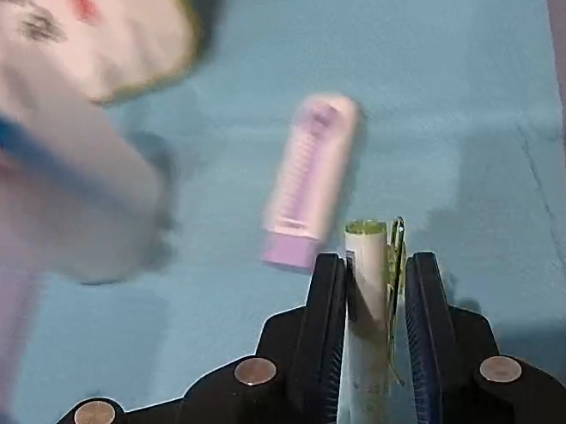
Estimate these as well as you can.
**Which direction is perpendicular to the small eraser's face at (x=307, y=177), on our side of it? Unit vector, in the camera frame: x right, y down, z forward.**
(-0.38, -0.39, -0.84)

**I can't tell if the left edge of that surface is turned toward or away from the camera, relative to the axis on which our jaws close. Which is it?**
Away

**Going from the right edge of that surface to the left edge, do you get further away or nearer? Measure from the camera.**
Further away

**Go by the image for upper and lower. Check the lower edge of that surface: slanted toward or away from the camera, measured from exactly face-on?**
Toward

